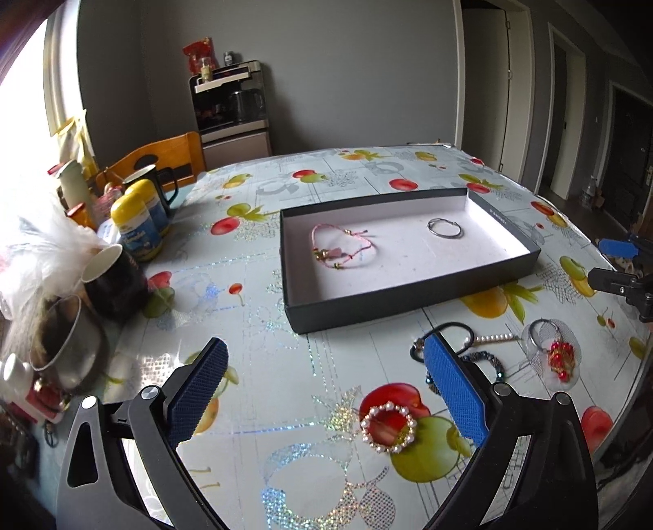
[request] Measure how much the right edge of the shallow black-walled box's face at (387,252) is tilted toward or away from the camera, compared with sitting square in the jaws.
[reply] Toward by 5°
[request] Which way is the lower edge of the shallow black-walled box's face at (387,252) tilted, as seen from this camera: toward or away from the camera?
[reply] Toward
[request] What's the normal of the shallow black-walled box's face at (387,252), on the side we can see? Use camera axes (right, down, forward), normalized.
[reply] x=-0.08, y=-0.74, z=-0.66
